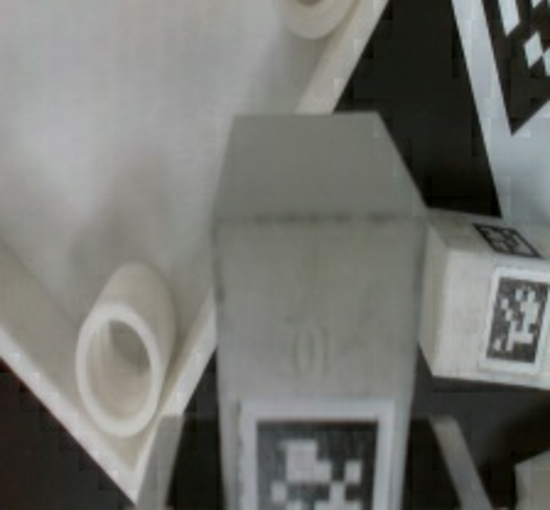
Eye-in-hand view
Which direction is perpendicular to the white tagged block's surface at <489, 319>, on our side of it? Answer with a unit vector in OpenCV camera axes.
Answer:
[0.03, 0.34, -0.94]
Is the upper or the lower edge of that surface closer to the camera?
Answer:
The upper edge
